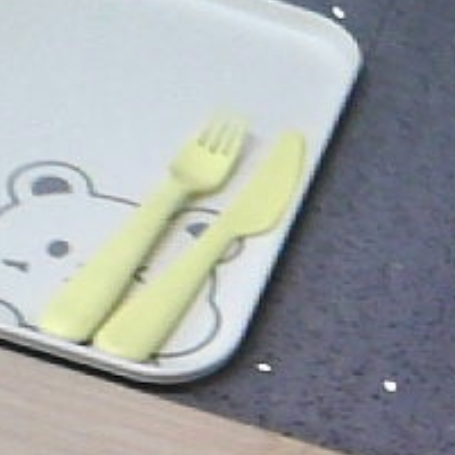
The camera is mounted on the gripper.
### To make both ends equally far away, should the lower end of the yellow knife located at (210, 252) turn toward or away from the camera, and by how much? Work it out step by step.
Ends: lower (110, 358); upper (310, 144)
Axis, upper to lower (right, down, forward): [-0.50, 0.52, -0.69]
Result: turn it 43 degrees away from the camera

